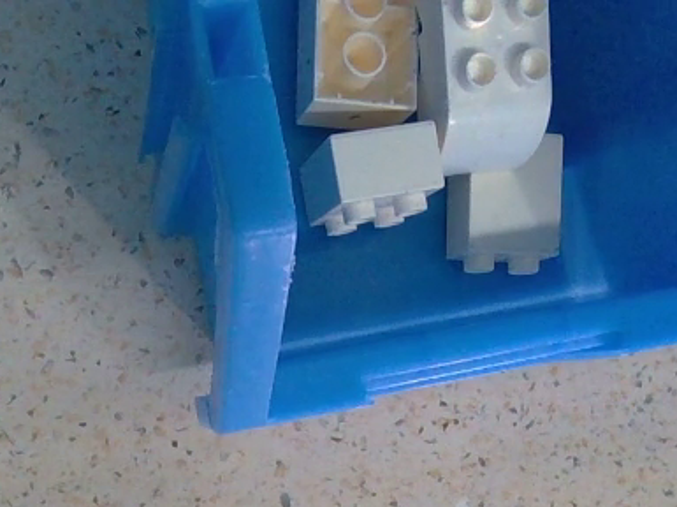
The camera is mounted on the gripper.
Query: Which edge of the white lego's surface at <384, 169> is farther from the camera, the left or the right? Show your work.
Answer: Normal (right, down, forward): x=0.33, y=-0.15, z=-0.93
Result: Right
